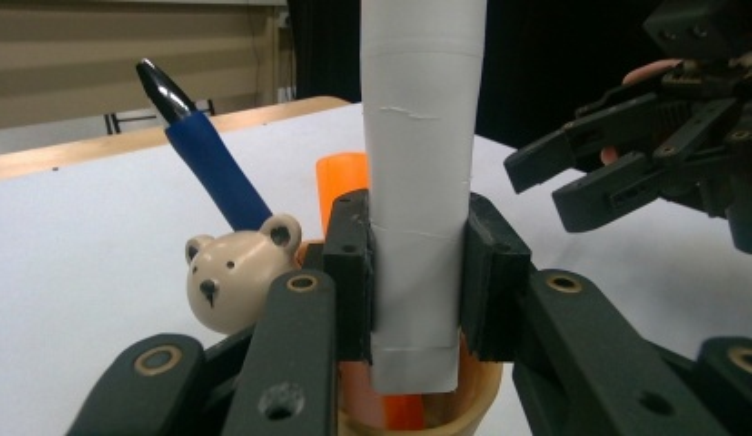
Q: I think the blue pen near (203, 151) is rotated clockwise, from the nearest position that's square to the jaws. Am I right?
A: Nope
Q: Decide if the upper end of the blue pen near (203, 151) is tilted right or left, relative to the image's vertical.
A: Left
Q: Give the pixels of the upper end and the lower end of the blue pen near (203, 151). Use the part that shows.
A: (140, 60) and (257, 228)
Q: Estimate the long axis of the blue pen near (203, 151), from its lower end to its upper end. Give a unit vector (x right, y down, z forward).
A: (-0.46, -0.81, -0.35)
